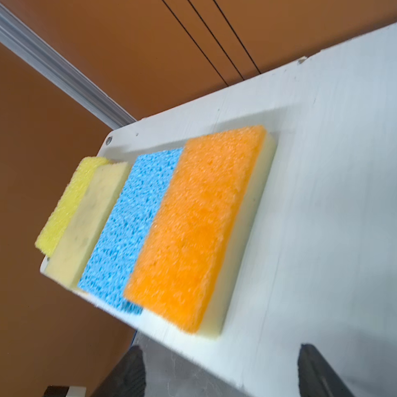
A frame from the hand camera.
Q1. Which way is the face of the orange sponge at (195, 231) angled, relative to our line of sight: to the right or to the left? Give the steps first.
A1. Normal (right, down, forward): [-0.65, -0.46, -0.61]
Result: to the left

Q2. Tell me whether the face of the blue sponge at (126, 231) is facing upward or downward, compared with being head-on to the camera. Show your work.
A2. Normal (right, down, forward): [-0.65, -0.46, -0.60]
Result: upward

